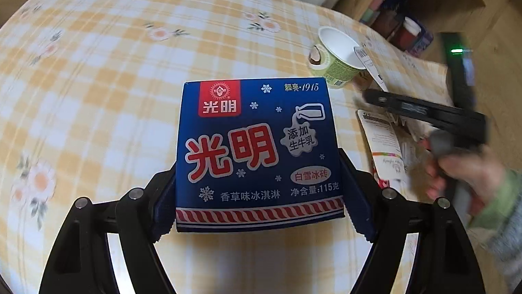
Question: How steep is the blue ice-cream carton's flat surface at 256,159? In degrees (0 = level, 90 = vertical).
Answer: 17 degrees

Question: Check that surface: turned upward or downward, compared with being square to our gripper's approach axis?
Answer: Up

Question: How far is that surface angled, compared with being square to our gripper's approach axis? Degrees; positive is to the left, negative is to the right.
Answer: -6

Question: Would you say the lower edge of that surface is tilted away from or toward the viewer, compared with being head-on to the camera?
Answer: Toward

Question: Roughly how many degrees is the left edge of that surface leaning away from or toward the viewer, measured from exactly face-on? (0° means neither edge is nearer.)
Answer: Toward by 4 degrees

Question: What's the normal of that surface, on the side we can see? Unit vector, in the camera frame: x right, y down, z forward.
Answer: x=0.09, y=-0.25, z=-0.96

